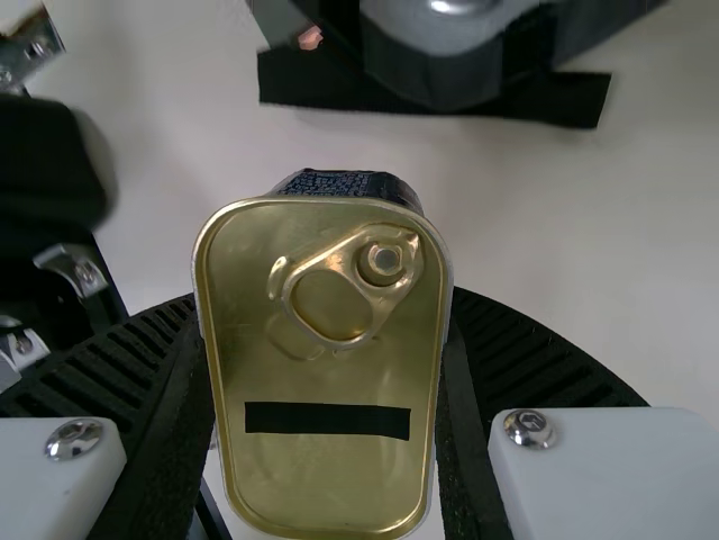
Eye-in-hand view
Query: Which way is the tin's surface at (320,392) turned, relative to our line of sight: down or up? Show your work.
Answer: Normal (right, down, forward): (-0.06, 0.26, -0.96)
Result: down
